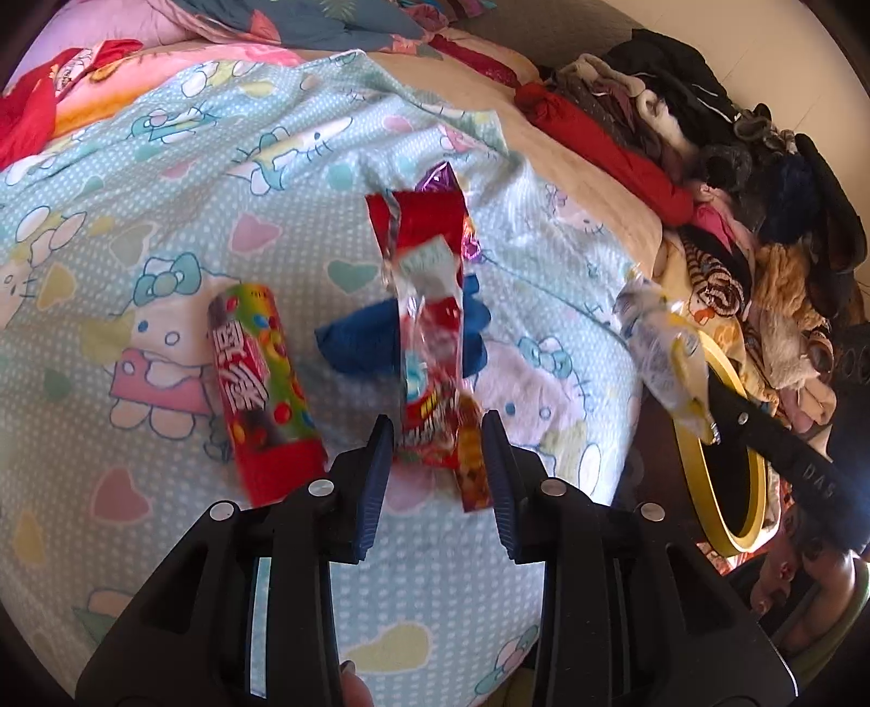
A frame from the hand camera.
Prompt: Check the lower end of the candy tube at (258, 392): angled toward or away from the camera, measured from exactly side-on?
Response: toward

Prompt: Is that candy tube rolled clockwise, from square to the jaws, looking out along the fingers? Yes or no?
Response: no

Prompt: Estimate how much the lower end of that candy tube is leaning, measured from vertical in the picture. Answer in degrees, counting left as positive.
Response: -14

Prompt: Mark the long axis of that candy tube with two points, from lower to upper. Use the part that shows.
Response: (291, 498) and (239, 283)

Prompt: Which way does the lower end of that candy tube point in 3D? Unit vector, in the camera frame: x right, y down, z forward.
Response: x=0.42, y=0.84, z=-0.35

